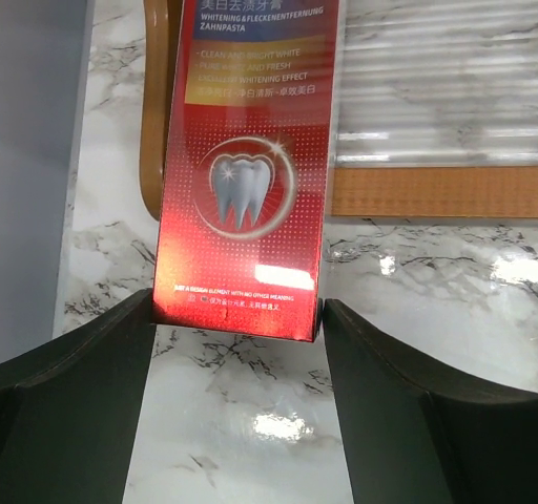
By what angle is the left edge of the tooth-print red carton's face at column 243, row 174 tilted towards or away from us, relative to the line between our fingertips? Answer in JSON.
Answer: {"direction": "away", "degrees": 11}
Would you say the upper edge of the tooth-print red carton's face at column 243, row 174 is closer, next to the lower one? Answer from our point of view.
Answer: No
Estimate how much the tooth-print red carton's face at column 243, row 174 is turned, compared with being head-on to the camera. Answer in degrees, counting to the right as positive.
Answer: -13
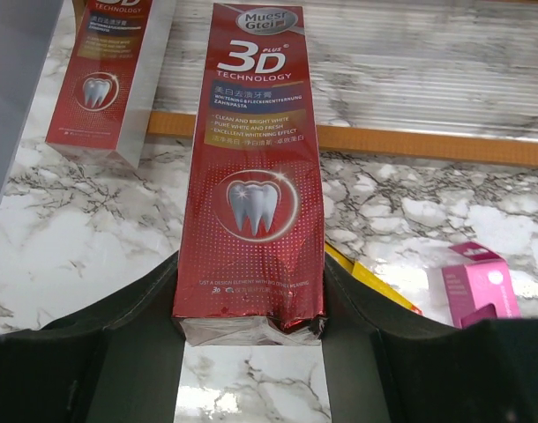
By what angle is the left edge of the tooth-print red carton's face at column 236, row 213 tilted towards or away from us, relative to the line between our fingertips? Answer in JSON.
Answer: {"direction": "towards", "degrees": 5}
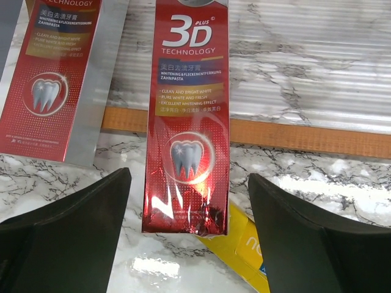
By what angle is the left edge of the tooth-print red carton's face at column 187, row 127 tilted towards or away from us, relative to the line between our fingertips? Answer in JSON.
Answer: {"direction": "away", "degrees": 3}
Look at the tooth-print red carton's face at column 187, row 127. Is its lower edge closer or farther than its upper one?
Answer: Closer
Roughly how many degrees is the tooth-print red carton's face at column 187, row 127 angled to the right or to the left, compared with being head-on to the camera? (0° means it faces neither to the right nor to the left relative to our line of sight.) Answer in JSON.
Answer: {"direction": "left", "degrees": 5}
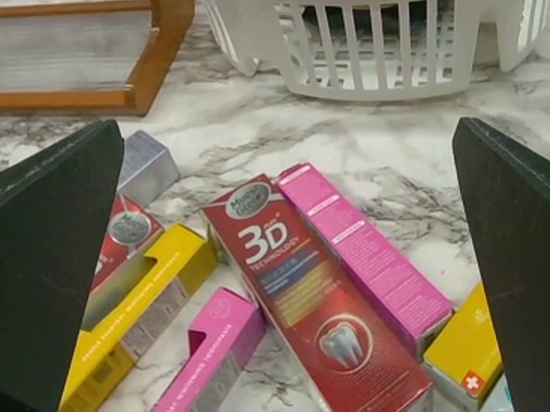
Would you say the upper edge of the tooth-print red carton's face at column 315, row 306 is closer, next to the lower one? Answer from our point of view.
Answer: No
